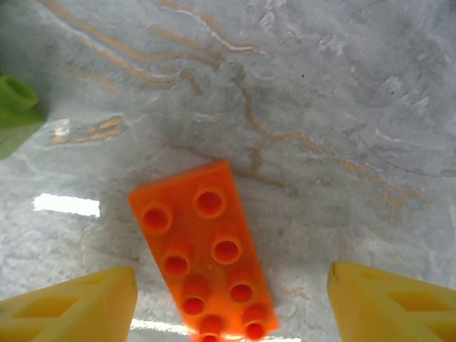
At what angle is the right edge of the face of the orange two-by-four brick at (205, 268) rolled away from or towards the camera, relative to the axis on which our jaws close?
3 deg away

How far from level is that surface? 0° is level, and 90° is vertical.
2 deg

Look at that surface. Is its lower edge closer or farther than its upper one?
Farther

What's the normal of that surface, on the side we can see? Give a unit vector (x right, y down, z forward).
(0.06, 0.31, -0.95)

